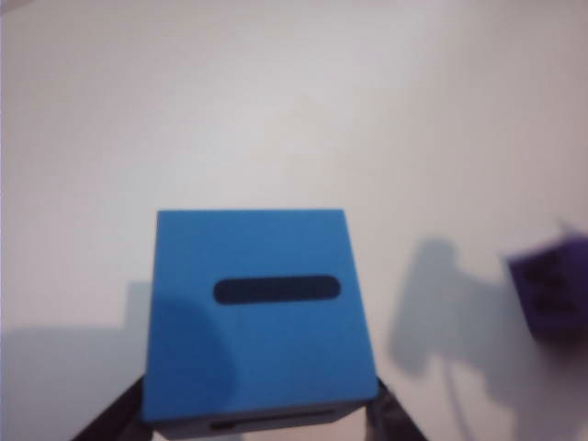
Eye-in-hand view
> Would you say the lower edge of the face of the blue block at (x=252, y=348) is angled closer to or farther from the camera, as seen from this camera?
Closer to the camera.
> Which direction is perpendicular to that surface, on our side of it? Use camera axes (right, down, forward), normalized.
x=0.14, y=-0.51, z=-0.85
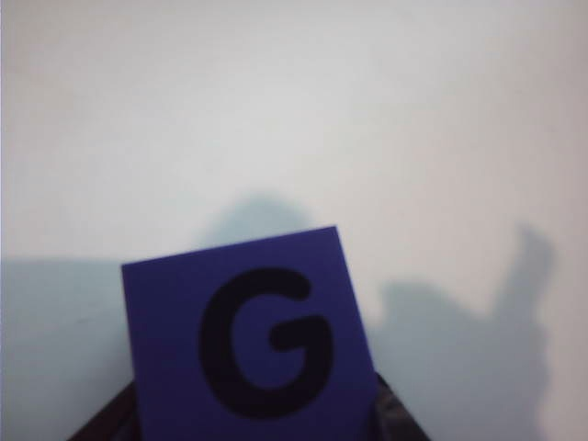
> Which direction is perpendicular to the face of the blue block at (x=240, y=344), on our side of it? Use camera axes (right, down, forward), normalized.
x=0.15, y=-0.28, z=-0.95
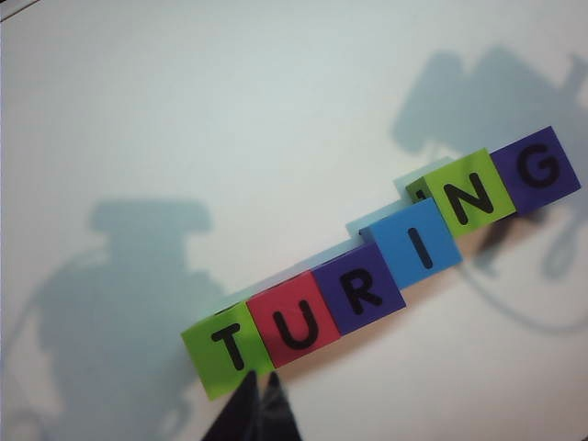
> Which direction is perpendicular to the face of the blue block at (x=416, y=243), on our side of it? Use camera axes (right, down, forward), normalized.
x=-0.03, y=-0.06, z=-1.00
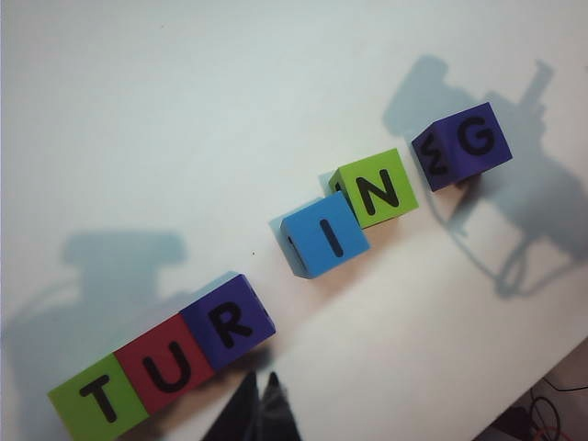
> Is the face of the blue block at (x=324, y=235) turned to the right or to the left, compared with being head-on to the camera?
To the right.
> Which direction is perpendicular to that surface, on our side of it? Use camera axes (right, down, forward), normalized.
x=0.10, y=-0.12, z=-0.99
